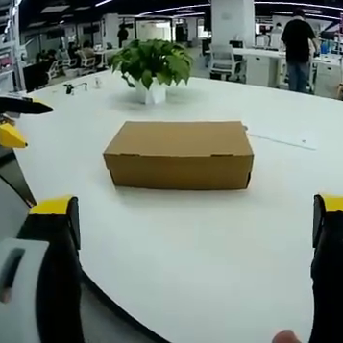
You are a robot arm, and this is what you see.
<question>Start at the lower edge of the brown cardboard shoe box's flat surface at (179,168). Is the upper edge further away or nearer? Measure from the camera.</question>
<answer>Nearer.</answer>
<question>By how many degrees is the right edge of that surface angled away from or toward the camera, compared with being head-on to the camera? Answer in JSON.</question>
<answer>{"direction": "toward", "degrees": 7}</answer>
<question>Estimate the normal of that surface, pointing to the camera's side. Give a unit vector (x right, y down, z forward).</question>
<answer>[-0.13, 0.64, -0.76]</answer>
